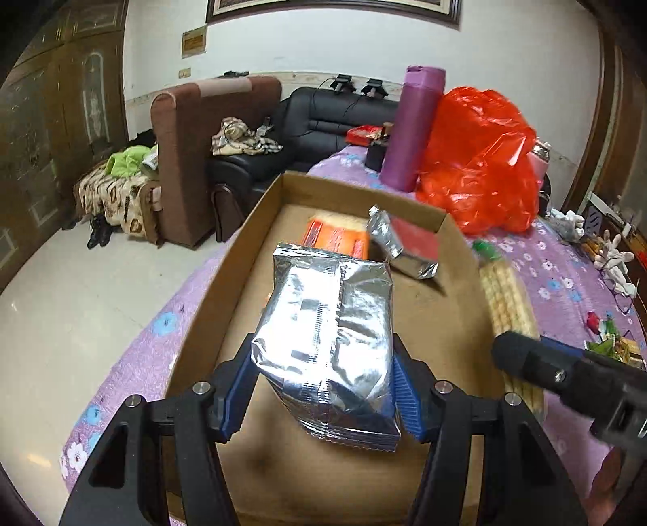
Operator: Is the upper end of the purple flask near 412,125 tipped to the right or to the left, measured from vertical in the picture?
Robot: to the right
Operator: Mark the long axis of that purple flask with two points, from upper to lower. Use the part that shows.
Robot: 427,64 and 394,188
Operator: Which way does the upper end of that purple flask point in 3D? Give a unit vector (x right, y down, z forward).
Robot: (0.19, -0.82, -0.54)
